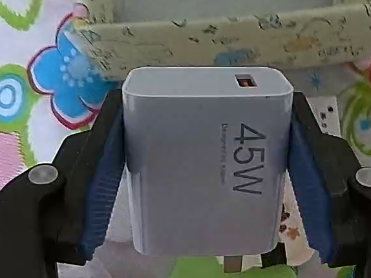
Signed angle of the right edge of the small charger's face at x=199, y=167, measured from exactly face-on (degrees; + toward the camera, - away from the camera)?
1
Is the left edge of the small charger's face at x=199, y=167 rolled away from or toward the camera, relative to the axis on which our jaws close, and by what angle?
away by 1 degree
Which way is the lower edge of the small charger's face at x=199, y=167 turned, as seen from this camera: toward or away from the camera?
away
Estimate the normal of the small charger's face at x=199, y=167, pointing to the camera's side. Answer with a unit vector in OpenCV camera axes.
(-0.05, 0.26, -0.96)
